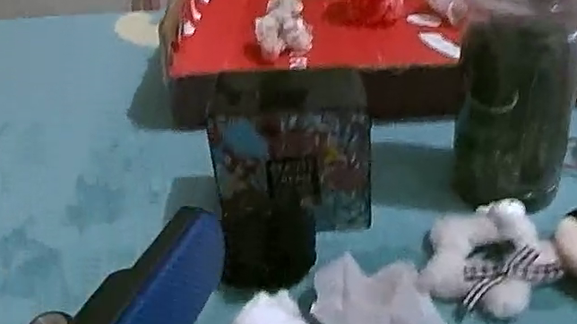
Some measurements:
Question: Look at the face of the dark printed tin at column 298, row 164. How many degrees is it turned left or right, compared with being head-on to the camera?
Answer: right by 3°

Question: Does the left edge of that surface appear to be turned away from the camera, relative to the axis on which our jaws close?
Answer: no

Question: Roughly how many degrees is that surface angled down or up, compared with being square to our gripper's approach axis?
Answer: down by 9°

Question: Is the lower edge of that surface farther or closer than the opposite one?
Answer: farther

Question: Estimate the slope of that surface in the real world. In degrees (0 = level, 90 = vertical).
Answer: 89°

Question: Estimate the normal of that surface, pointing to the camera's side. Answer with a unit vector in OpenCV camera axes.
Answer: (0.03, 0.56, -0.83)

